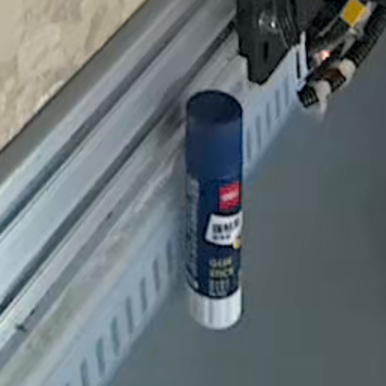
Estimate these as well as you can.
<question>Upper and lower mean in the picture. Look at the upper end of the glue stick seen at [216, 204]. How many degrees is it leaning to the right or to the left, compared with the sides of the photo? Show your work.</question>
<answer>Ends: upper [215, 90]; lower [216, 328]
Result: 0°</answer>
